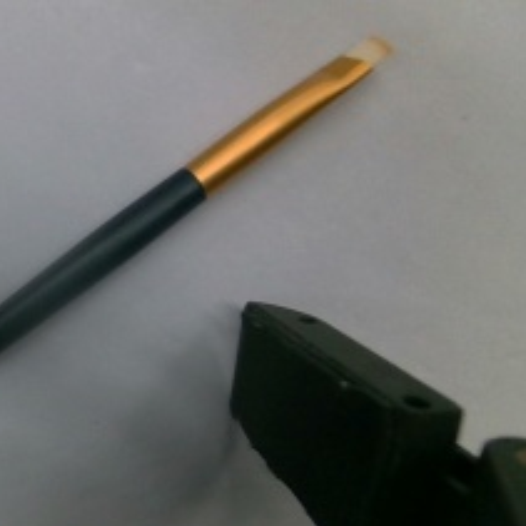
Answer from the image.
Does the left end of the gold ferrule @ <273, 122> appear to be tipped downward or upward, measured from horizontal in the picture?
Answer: downward
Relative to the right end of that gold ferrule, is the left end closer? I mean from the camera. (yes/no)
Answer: yes
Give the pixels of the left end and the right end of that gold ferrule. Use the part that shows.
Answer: <196, 178> and <364, 56>
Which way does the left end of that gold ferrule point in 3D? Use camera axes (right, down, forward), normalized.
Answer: [-0.74, 0.58, -0.34]
